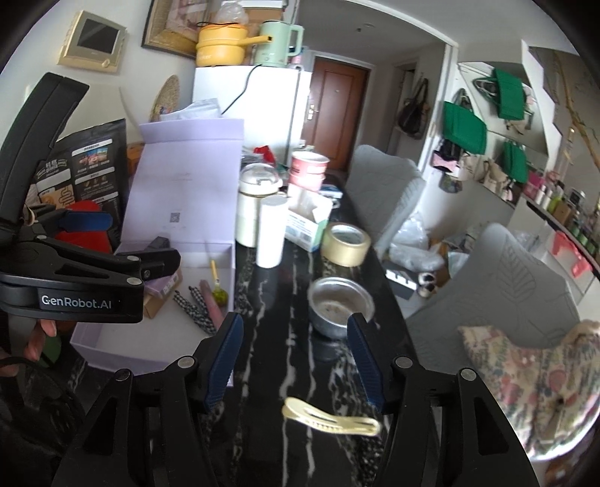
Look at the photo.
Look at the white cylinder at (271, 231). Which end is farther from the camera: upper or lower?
the lower end
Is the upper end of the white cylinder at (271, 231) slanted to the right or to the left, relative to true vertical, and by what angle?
to the left by 2°
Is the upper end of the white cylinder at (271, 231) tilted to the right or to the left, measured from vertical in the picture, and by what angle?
to the right by 5°
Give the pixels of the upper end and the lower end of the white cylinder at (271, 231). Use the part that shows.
(274, 194) and (268, 268)
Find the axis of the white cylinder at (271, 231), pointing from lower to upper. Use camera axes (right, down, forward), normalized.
[0.14, -0.82, -0.55]
